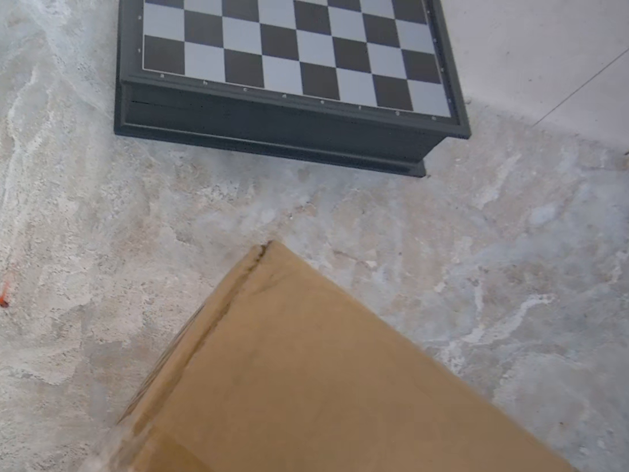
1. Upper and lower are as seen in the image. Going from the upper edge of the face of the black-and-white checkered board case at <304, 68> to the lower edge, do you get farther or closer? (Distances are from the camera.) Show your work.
Normal (right, down, forward): (0.52, -0.50, -0.70)
Result: closer
